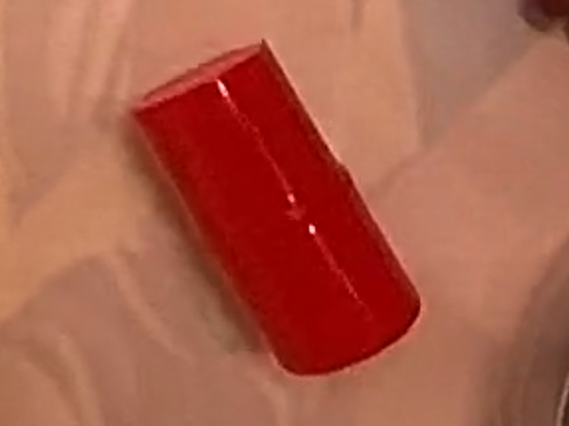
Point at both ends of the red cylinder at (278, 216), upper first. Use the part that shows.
(199, 67) and (362, 361)
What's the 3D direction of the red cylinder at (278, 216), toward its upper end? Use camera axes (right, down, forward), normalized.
(-0.44, -0.86, -0.24)
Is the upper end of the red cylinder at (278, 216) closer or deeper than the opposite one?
closer
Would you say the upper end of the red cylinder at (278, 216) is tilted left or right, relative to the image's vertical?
left
